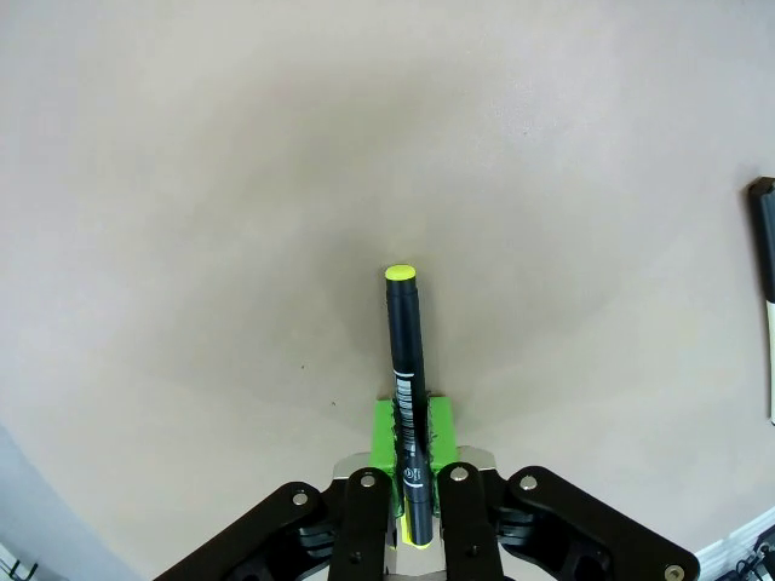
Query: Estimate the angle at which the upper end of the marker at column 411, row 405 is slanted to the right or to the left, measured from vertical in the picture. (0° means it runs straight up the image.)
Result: 5° left
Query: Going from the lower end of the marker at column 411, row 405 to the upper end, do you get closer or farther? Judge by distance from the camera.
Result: closer
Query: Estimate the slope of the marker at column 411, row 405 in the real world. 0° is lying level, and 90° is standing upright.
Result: 11°
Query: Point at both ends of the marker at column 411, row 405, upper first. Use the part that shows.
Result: column 398, row 265 and column 422, row 546
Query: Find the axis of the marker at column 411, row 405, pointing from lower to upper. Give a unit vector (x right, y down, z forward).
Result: x=-0.09, y=-0.98, z=-0.19
